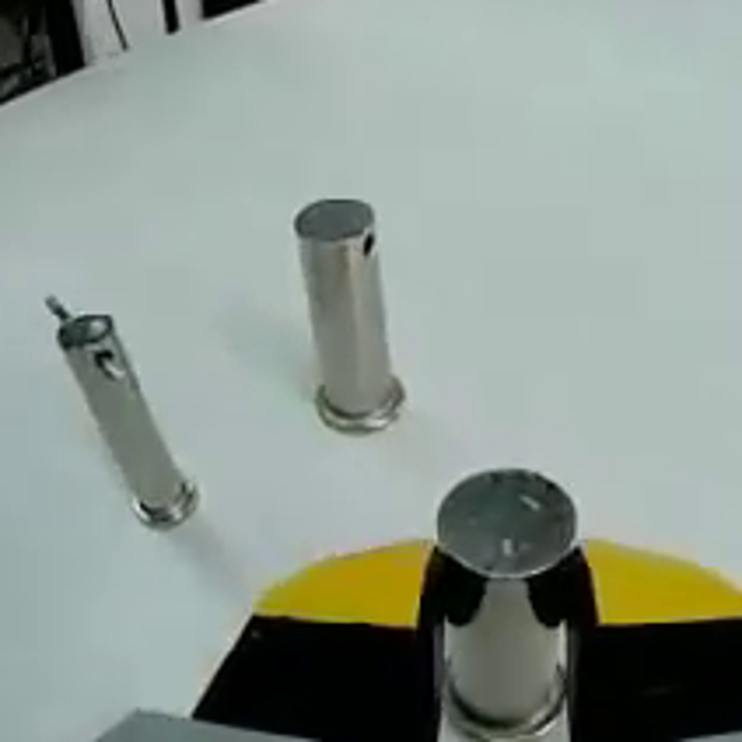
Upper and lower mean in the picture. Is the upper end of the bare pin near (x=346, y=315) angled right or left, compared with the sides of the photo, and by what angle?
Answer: 8 degrees left
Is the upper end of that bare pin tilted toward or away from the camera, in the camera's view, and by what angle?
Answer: 39 degrees toward
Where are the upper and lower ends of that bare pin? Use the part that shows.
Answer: (x=330, y=199) and (x=364, y=431)
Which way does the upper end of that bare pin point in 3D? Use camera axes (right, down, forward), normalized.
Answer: [-0.10, -0.73, -0.68]
